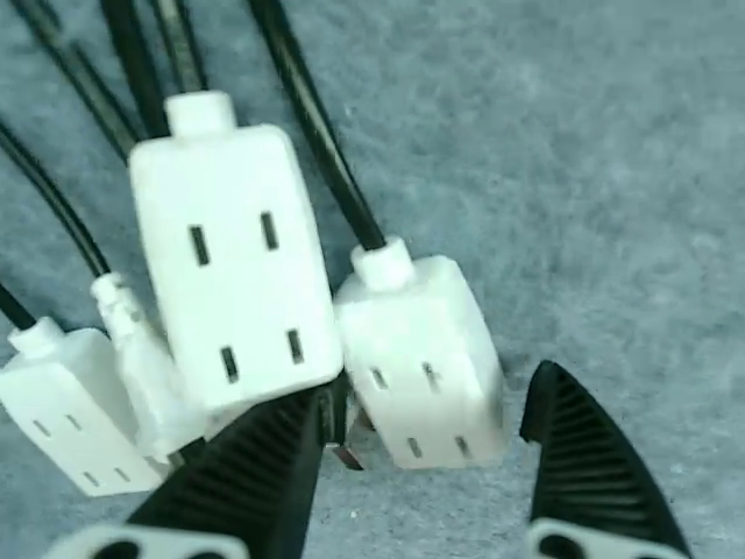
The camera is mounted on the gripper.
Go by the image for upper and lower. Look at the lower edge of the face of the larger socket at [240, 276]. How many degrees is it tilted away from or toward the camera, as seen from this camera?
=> Away by 10 degrees.
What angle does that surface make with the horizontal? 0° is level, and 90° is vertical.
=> 28 degrees.
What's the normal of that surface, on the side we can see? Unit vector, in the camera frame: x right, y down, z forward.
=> [0.13, 0.18, -0.98]
